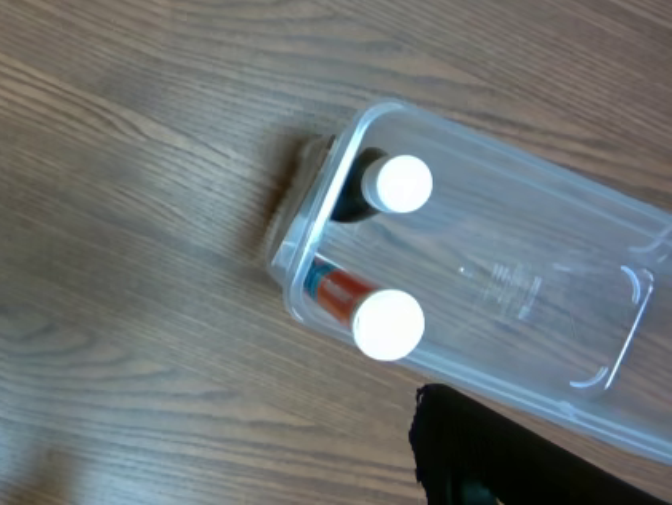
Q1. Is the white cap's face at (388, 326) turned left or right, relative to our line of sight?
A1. Right.

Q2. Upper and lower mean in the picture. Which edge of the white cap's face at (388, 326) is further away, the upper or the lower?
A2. Lower.

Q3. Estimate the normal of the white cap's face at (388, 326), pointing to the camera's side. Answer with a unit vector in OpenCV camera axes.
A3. [0.32, 0.16, -0.93]

